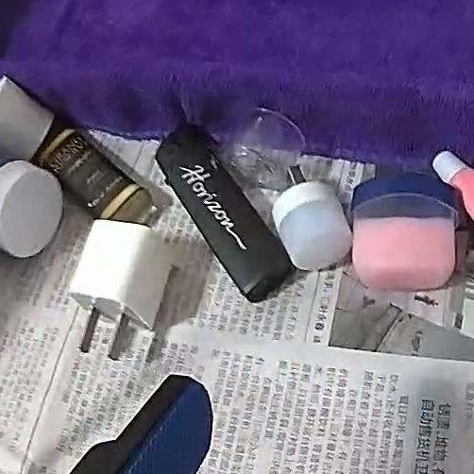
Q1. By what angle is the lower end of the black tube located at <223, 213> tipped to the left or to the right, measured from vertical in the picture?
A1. right by 33 degrees

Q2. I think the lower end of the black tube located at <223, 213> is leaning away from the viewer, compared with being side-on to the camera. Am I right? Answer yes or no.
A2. no

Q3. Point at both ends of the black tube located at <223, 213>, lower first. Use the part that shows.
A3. <276, 292> and <173, 133>

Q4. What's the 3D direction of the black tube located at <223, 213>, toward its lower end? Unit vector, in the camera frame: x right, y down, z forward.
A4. (0.47, 0.69, -0.55)

